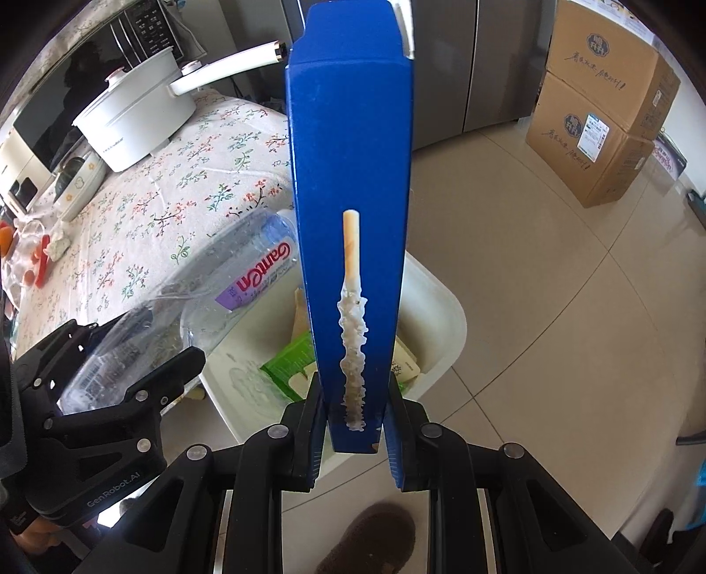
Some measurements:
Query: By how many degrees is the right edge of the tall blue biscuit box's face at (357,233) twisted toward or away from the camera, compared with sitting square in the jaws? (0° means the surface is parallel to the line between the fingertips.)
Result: 1° toward the camera
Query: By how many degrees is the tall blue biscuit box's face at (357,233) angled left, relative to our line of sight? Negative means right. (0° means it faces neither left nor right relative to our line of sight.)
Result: 0
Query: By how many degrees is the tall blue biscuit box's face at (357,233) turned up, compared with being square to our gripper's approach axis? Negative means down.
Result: -23
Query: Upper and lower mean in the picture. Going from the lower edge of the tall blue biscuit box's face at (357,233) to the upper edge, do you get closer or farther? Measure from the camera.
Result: Closer
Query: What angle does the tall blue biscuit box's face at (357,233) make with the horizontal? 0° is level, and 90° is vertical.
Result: 58°
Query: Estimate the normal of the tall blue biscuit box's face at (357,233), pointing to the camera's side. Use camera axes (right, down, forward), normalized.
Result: [-0.02, 0.54, -0.84]
